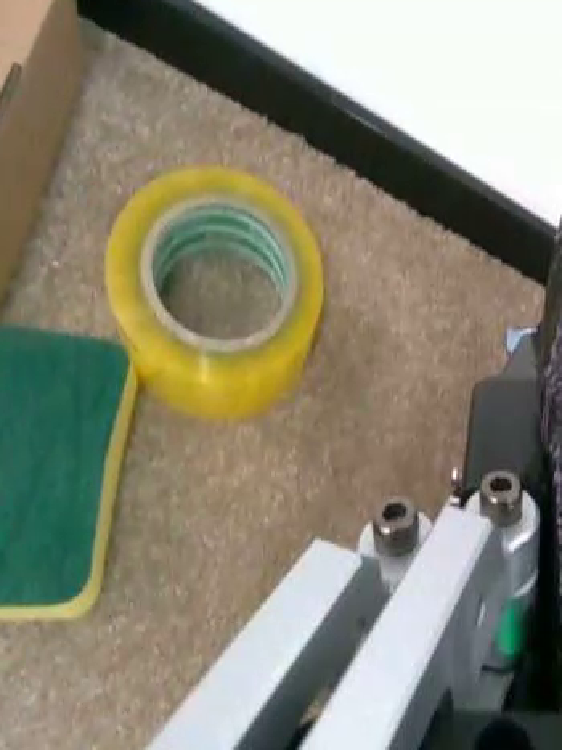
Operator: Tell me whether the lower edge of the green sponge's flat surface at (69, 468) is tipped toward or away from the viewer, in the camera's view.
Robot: toward
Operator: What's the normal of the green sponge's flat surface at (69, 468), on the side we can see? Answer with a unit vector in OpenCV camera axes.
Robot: x=0.09, y=-0.46, z=-0.88
